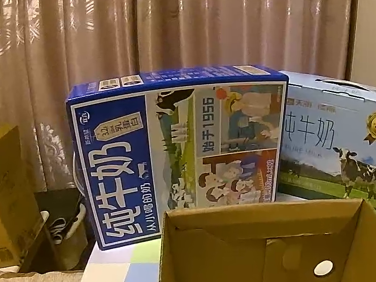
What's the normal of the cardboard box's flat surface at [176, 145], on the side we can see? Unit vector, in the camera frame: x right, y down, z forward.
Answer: (0.23, 0.35, -0.91)
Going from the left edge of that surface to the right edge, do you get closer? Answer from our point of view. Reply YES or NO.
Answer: NO
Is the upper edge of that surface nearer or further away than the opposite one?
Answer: Nearer.
